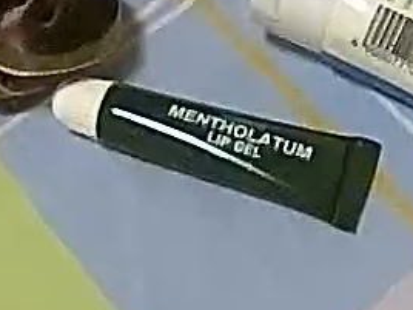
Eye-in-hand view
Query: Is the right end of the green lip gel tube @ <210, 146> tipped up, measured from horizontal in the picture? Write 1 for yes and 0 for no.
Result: 0
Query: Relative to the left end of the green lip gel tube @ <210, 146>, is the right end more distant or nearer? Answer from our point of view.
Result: Nearer.
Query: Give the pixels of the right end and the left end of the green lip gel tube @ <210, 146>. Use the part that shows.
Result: <370, 190> and <51, 100>
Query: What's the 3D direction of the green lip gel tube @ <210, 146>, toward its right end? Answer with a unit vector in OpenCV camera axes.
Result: [0.95, 0.27, -0.18]
